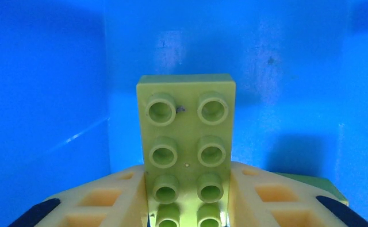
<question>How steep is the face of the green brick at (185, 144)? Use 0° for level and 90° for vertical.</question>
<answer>10 degrees</answer>
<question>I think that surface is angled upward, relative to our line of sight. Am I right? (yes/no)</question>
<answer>No</answer>
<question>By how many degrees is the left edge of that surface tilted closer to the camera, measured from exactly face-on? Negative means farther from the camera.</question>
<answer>0</answer>
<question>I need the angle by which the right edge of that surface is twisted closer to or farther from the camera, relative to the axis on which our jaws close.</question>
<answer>0 degrees</answer>
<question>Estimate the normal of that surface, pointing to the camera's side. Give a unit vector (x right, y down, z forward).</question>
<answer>x=0.00, y=0.38, z=-0.93</answer>
